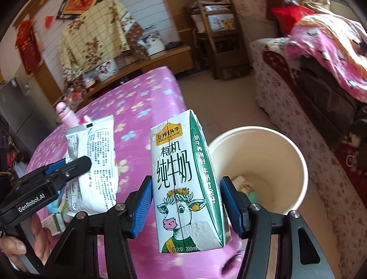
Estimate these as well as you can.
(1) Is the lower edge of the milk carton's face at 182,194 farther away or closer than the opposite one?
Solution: Closer
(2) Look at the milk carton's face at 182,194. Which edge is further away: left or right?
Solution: The left edge
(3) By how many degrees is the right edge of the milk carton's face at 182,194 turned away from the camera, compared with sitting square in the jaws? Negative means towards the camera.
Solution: -25
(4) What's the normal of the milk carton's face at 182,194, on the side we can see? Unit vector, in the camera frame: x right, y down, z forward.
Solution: (-0.42, -0.50, -0.76)
